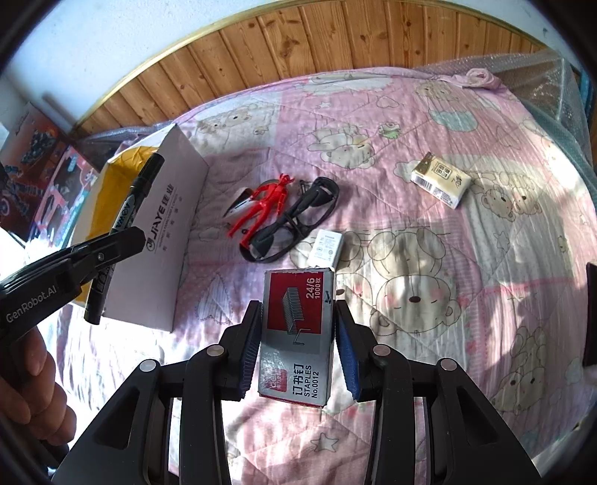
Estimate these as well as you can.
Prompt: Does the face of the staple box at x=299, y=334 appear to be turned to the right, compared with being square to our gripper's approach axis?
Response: Nope

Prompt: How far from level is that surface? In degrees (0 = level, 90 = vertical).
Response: 10°

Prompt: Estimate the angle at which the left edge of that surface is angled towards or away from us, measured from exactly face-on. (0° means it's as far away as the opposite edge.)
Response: Away from us by 19°

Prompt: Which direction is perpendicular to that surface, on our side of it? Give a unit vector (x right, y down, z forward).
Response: (-0.34, -0.29, -0.90)

